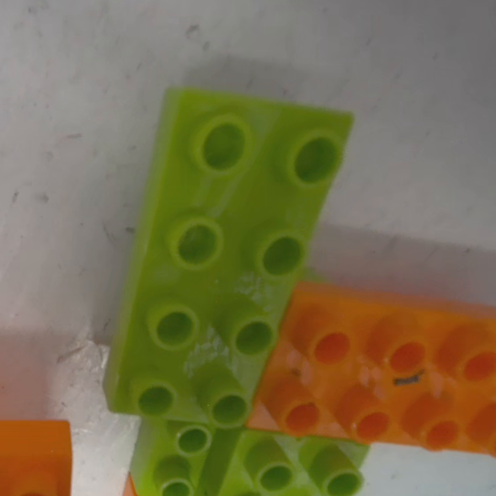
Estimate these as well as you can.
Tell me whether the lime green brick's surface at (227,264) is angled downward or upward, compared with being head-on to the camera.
Down
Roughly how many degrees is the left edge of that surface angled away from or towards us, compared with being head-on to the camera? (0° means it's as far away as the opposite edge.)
29° towards
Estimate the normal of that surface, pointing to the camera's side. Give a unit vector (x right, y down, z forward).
[0.49, 0.29, -0.82]
